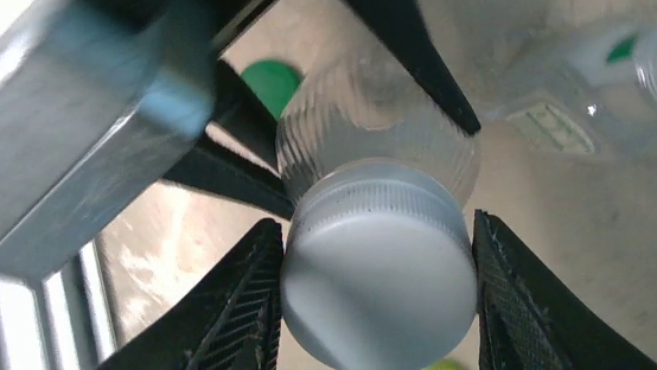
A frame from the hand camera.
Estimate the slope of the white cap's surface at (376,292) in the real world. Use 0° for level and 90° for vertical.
21°

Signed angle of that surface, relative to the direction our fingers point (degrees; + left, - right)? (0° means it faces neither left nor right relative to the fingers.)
0

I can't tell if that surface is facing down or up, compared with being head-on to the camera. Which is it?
down

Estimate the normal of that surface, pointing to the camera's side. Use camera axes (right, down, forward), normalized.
(-0.10, 0.44, -0.89)

